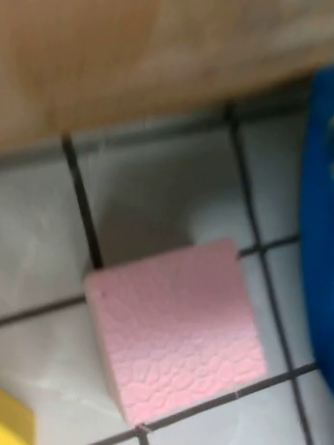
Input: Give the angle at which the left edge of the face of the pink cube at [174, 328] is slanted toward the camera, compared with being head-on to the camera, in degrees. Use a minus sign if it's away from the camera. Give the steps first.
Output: Normal (right, down, forward): (0.17, -0.05, -0.98)
Result: 11
